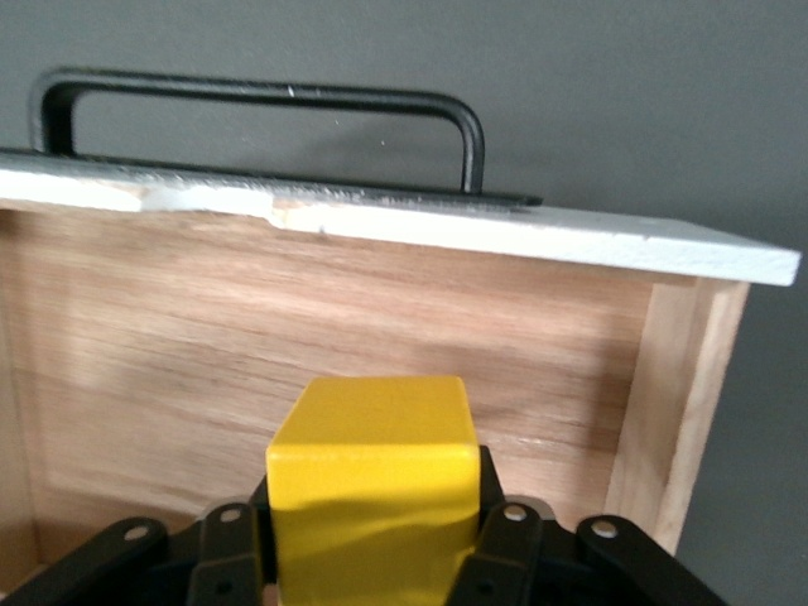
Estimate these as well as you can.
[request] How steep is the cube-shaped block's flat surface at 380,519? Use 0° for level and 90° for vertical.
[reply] 9 degrees
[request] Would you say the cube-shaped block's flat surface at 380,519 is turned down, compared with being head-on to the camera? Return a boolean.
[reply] true
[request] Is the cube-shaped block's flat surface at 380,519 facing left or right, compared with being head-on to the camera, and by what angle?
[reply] 4 degrees left
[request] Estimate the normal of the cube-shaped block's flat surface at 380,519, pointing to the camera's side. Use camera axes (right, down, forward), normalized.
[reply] (-0.02, 0.17, -0.99)
